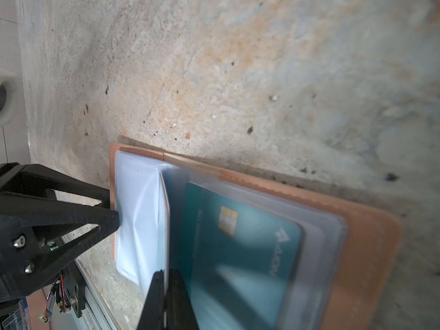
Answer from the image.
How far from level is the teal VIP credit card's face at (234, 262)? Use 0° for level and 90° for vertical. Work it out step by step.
Normal (right, down, forward): (-0.50, 0.04, -0.87)
Up: (-0.52, 0.10, -0.85)
Result: 4 degrees

